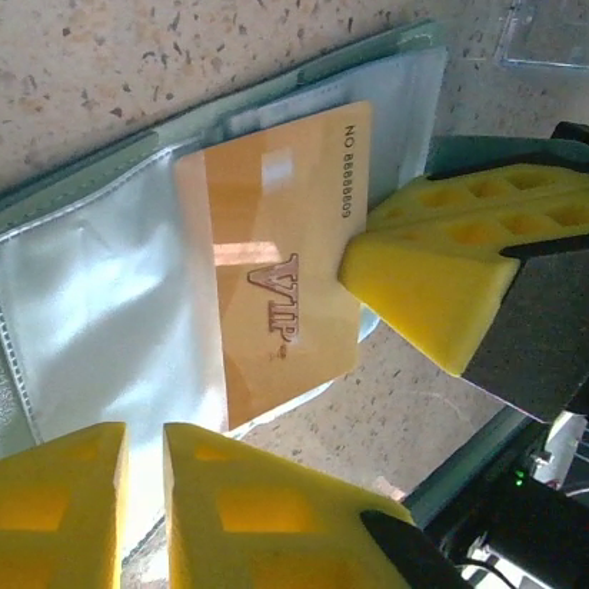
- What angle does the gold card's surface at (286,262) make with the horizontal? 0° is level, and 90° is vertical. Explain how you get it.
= Normal (right, down, forward): x=0.64, y=0.42, z=-0.64
Up: x=0.78, y=0.36, z=-0.51
Result: 11°
